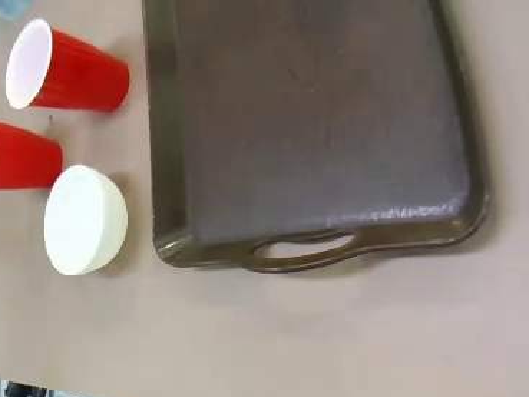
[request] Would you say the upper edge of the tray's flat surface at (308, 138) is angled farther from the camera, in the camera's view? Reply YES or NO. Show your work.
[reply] Normal (right, down, forward): [-0.59, -0.15, -0.79]
Result: YES
